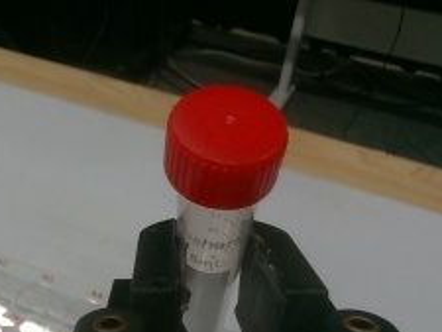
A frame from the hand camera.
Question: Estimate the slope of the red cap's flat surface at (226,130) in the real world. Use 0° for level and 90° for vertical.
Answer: 13°

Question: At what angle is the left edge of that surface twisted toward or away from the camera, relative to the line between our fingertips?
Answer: 2° toward the camera

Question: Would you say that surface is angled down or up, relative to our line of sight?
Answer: up

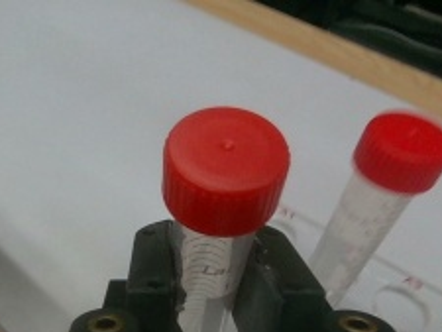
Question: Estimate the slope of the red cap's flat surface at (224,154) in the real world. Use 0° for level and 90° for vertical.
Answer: 7°

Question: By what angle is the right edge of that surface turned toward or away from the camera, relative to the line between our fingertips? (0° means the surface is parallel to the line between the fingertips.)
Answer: 3° toward the camera

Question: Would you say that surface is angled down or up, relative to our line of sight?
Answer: up

